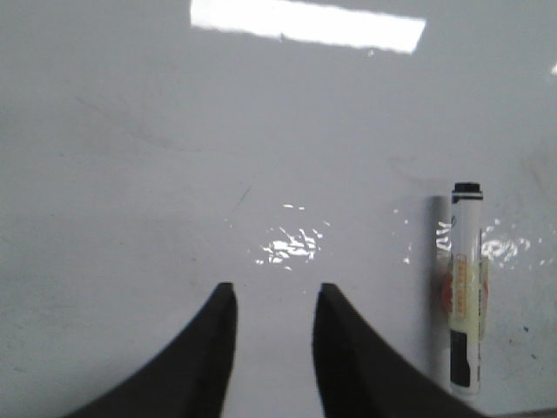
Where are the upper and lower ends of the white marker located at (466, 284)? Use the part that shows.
(468, 183) and (464, 395)
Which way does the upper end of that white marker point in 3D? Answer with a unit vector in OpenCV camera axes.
[0.05, -1.00, 0.03]
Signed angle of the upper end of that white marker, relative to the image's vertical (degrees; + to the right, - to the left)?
1
